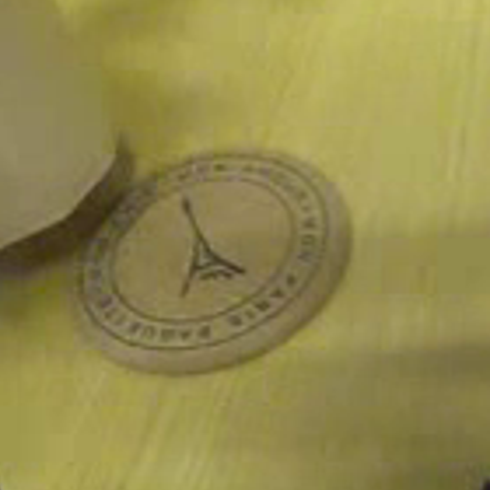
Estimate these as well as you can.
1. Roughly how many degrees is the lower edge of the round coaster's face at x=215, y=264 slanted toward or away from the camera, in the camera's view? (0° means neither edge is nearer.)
toward the camera by 36 deg
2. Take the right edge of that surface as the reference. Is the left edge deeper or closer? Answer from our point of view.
deeper
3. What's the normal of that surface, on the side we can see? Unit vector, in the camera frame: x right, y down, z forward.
[-0.31, -0.57, -0.76]
